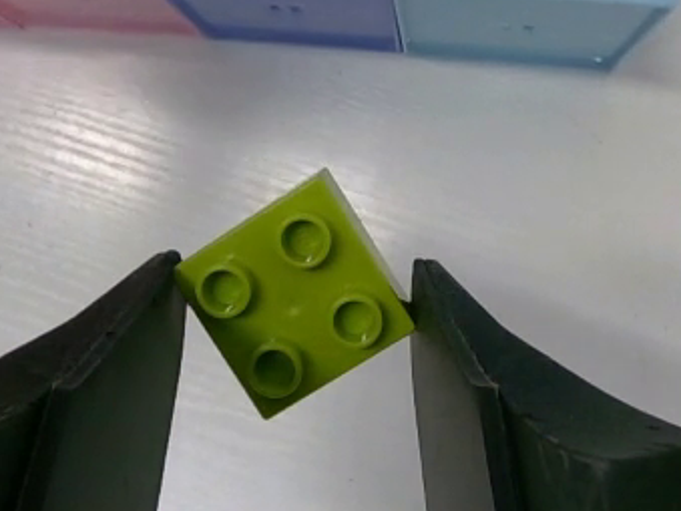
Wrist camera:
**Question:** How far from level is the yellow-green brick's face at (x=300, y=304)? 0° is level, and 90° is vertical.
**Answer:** 8°

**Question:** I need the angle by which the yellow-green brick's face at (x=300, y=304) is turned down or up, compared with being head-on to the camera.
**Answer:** Down by 9°

